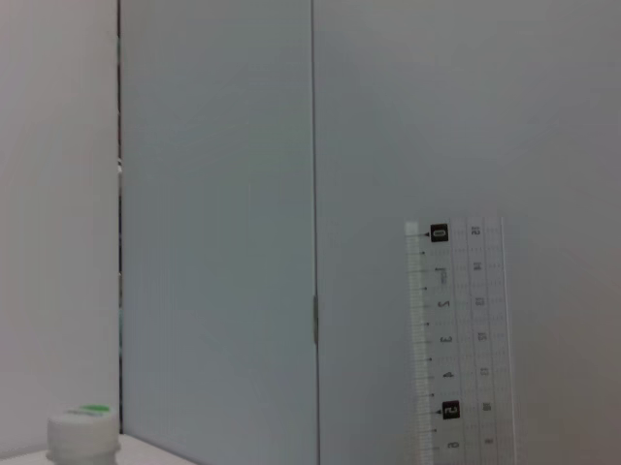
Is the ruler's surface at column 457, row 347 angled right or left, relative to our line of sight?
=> Left
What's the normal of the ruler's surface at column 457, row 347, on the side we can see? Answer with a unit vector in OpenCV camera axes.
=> x=-0.71, y=0.00, z=-0.71
